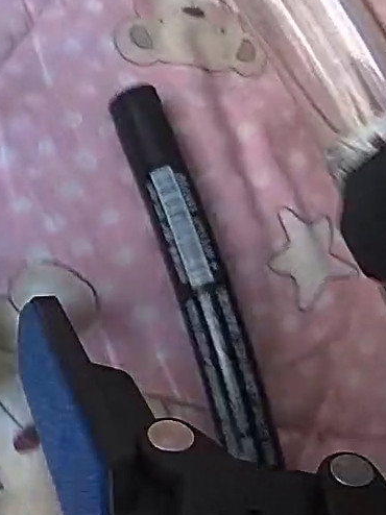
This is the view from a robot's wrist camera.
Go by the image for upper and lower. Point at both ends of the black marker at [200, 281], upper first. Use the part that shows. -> [127, 89] and [255, 476]
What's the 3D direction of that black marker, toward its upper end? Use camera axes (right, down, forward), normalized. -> x=-0.34, y=-0.91, z=0.22
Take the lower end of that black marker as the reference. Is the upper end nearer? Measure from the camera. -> nope
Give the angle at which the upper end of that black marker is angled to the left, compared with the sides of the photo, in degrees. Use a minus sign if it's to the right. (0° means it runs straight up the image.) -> 18
